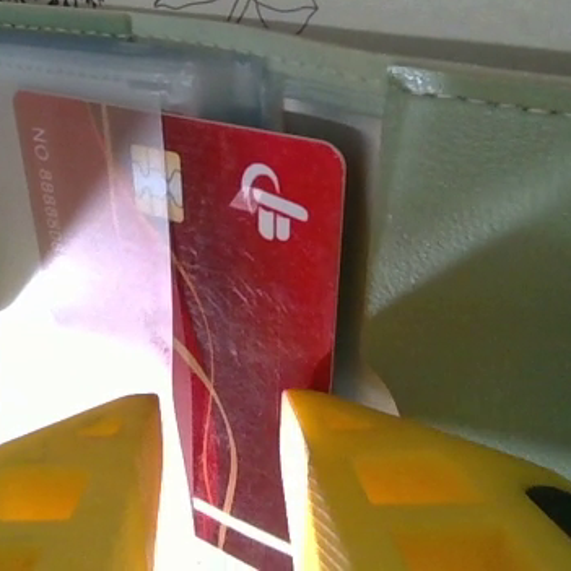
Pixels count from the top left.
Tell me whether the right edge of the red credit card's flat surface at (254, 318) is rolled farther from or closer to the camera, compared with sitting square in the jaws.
closer

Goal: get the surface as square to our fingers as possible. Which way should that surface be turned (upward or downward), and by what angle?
0°

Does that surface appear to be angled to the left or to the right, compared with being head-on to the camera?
left

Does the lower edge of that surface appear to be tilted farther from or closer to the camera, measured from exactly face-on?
farther

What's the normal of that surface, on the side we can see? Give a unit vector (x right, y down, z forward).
(-0.40, 0.50, -0.76)

